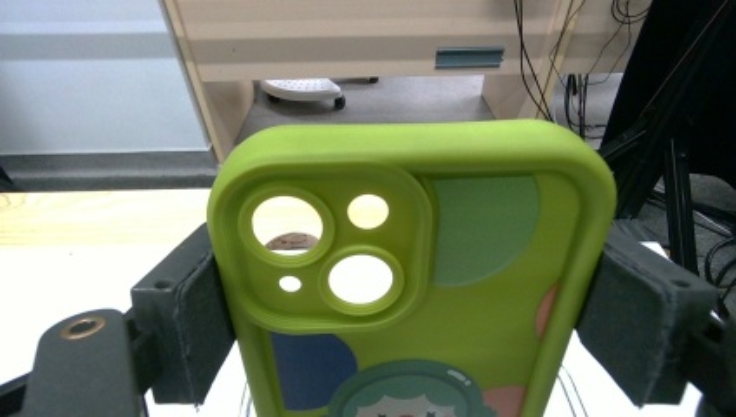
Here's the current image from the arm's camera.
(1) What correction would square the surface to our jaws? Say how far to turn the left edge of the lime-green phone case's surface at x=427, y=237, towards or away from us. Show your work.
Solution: Normal (right, down, forward): x=0.02, y=0.42, z=-0.91
Line between the fingertips: x=1.00, y=0.01, z=0.01
Result: turn it away from us by 1 deg
